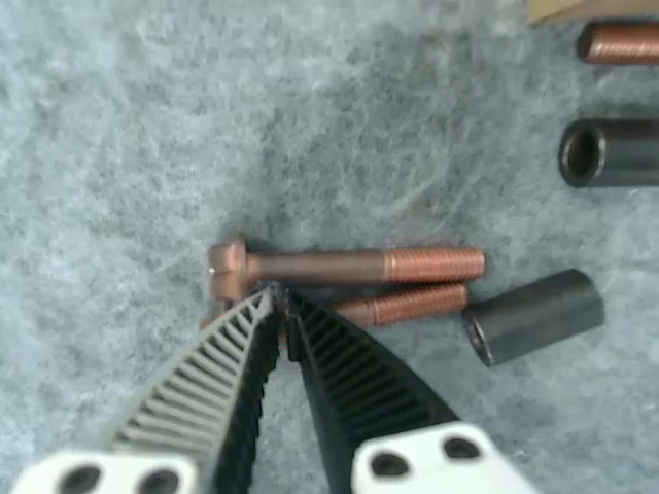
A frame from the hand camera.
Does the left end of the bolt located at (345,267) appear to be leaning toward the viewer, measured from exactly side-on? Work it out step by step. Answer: Ends: left (209,271); right (485,263)
Axis, right to left (right, down, forward): (-0.99, 0.02, -0.10)
Result: yes
